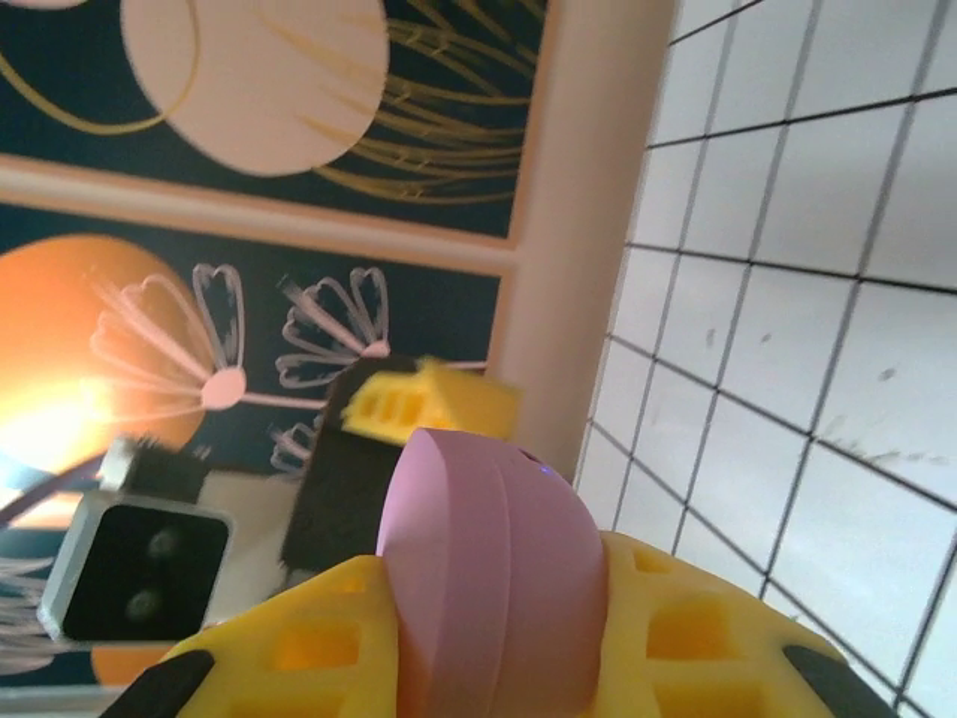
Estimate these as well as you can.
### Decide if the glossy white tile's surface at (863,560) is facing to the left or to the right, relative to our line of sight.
left

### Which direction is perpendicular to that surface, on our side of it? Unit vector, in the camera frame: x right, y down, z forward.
[-0.96, -0.11, -0.24]

